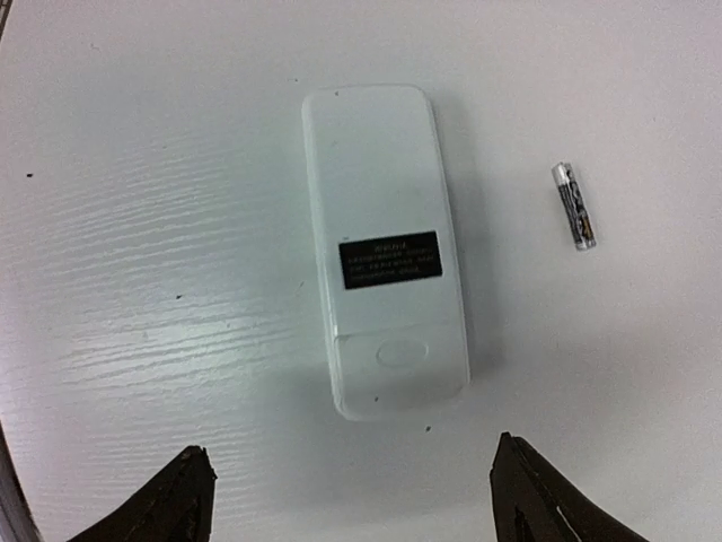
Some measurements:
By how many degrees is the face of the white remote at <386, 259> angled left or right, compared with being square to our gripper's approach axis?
right by 6 degrees

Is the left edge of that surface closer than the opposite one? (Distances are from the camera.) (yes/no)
yes

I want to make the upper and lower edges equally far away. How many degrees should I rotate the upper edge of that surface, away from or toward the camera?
turn it toward the camera by 5 degrees

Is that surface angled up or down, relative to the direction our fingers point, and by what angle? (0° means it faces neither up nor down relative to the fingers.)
up by 30 degrees

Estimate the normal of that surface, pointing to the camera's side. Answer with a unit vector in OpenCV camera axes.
[0.12, -0.06, -0.99]

